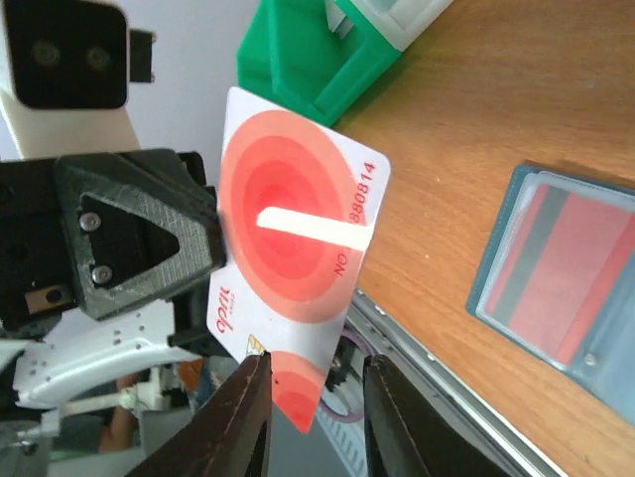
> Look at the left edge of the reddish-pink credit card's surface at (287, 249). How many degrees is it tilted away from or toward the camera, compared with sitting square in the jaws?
43° away from the camera
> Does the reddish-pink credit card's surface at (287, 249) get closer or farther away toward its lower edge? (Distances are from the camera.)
Farther away
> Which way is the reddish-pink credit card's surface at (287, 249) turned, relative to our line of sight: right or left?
Left
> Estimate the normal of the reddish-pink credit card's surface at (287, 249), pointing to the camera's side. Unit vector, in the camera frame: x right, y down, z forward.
[-0.69, 0.22, -0.69]
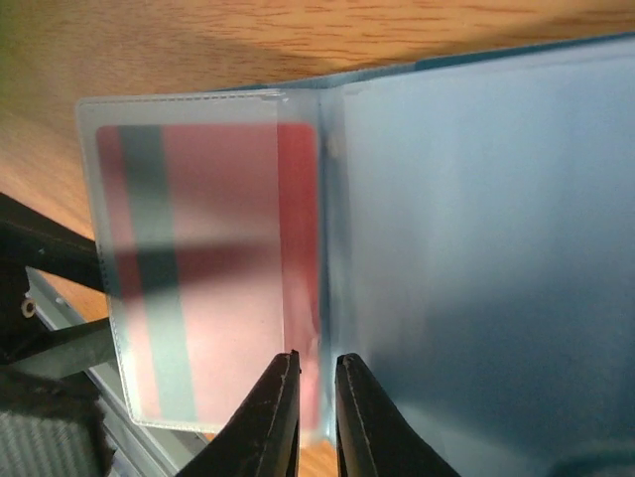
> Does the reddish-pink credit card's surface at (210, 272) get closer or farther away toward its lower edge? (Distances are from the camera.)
Farther away
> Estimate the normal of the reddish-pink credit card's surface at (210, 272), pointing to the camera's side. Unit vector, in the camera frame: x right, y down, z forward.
[-0.19, 0.25, -0.95]
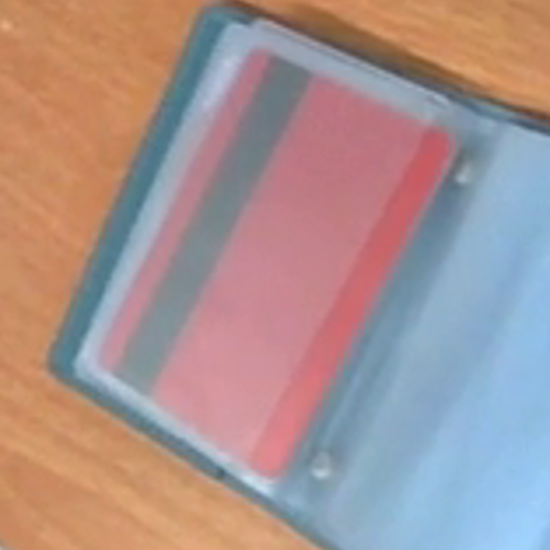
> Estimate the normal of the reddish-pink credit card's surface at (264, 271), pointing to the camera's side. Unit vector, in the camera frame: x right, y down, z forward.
[-0.43, -0.10, -0.90]
